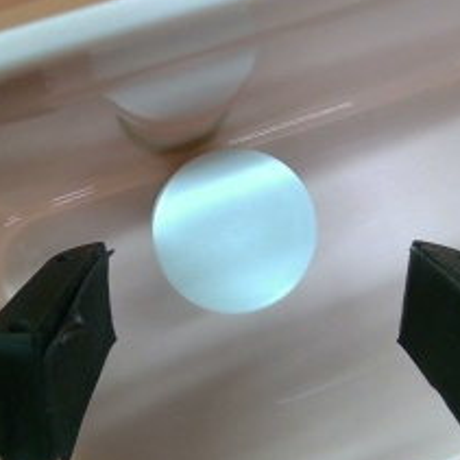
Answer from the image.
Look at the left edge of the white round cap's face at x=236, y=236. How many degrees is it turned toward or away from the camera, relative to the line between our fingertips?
5° toward

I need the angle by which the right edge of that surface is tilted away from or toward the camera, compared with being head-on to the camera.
8° away

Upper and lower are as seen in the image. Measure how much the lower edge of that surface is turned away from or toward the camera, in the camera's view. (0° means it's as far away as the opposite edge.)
4° away

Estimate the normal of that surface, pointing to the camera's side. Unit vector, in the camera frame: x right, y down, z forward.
(0.13, 0.06, -0.99)

